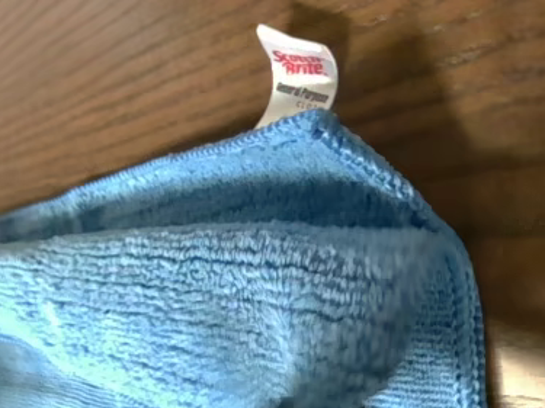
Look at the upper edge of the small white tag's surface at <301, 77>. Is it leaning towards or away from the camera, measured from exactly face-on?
towards
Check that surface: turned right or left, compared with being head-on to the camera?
left
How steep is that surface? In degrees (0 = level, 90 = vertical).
15 deg
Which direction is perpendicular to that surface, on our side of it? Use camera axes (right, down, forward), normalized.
(-0.58, 0.35, -0.73)
